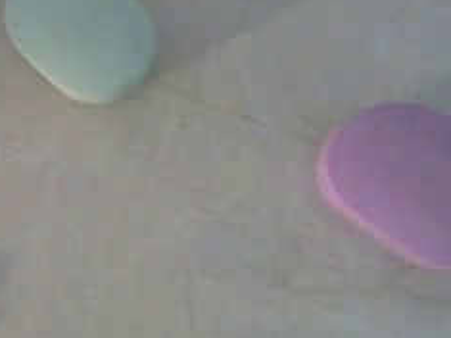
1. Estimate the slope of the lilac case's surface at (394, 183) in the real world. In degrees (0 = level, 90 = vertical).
2 degrees
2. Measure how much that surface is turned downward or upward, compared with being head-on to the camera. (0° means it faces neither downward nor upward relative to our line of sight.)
up by 8 degrees
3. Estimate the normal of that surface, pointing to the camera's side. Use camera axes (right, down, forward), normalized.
(0.05, -0.15, -0.99)
